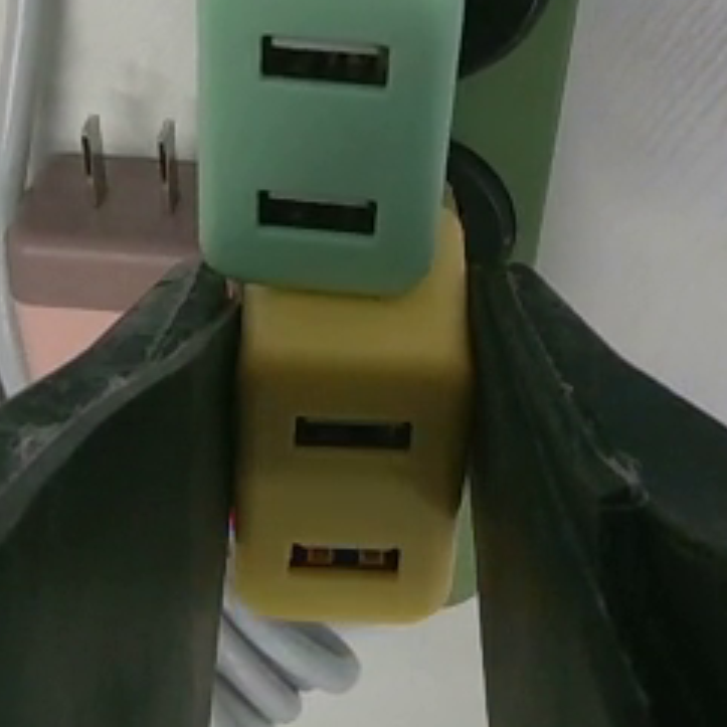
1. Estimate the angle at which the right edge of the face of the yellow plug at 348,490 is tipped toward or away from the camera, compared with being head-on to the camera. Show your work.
Normal (right, down, forward): x=-0.02, y=0.61, z=-0.79
Result: 2 degrees toward the camera
